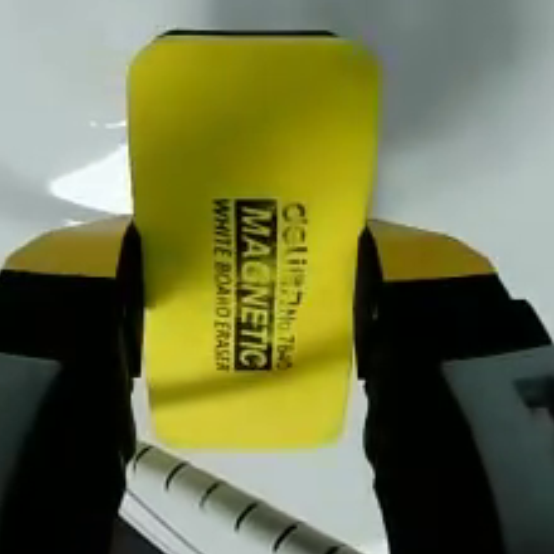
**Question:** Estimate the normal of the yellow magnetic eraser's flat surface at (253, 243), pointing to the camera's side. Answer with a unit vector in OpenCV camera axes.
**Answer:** [0.04, 0.46, -0.89]

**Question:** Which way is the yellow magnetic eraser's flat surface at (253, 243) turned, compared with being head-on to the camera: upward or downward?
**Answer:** down

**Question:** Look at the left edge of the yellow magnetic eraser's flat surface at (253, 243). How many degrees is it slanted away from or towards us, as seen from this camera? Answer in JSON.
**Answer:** {"direction": "none", "degrees": 0}

